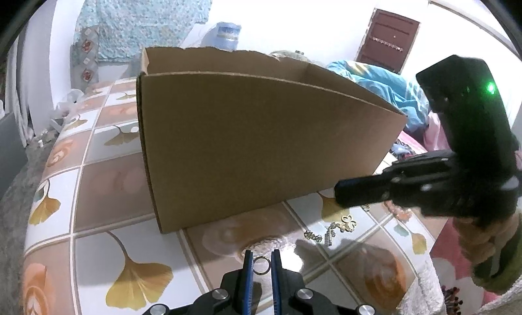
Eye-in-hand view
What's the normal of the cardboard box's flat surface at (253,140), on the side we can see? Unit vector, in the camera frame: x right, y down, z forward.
x=0.46, y=0.61, z=-0.65

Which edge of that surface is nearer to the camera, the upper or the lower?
Upper.

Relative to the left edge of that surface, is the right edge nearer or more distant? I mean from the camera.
More distant.

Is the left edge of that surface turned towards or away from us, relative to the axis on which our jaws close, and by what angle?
28° towards.

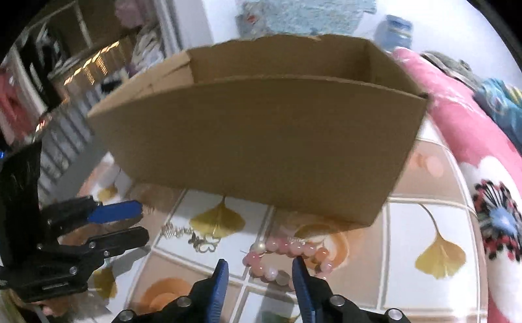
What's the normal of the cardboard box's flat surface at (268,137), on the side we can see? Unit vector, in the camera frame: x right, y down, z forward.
x=-0.31, y=0.70, z=-0.64

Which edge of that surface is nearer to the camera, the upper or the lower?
Upper.

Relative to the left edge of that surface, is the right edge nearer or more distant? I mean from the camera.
Nearer.

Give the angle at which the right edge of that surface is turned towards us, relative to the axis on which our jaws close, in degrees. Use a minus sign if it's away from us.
18

